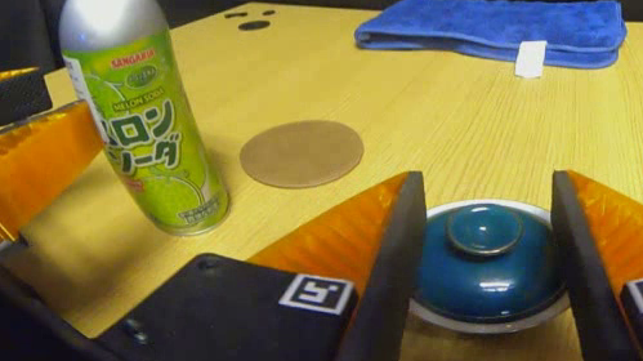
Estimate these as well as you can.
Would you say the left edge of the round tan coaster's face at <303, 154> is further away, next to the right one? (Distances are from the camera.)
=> Yes.
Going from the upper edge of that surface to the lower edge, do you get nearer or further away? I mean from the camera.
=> Nearer.
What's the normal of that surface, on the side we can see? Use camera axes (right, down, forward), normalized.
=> x=-0.16, y=-0.75, z=-0.65
